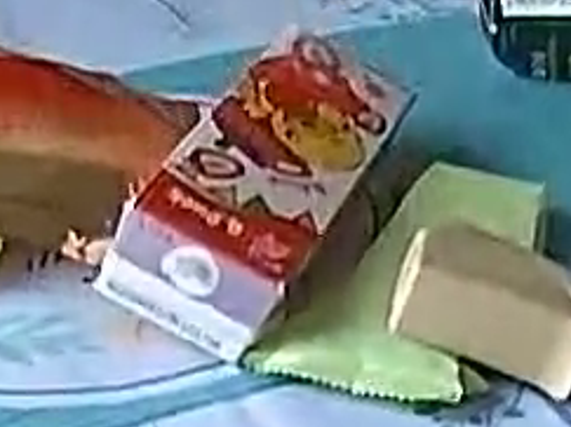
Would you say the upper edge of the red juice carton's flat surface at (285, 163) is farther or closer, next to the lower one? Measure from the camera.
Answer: Farther
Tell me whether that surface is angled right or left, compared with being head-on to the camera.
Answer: Right
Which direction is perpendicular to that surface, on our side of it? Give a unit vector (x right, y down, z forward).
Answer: (0.37, -0.70, -0.61)
